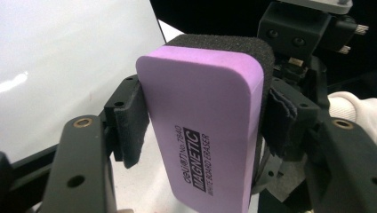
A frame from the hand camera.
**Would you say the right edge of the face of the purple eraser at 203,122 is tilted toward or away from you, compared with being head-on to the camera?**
Toward me.

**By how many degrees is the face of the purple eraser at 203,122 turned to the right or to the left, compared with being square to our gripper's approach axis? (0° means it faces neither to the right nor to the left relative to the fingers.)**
31 deg to the left.

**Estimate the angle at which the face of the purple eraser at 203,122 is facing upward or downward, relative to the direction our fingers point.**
15 deg downward.

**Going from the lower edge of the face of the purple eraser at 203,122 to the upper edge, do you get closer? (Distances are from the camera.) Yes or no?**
Yes.

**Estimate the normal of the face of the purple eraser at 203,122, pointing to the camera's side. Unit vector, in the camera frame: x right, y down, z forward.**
(-0.50, 0.46, -0.73)

